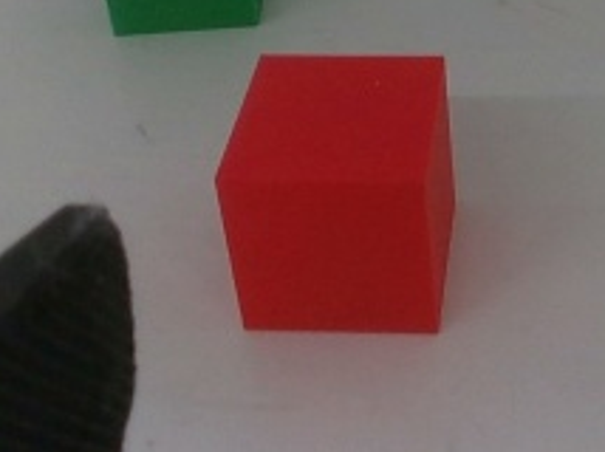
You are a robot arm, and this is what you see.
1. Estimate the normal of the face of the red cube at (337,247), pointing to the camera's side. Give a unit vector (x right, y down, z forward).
x=-0.14, y=0.72, z=-0.68
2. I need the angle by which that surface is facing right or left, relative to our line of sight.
left by 10 degrees
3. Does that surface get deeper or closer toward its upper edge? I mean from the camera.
closer
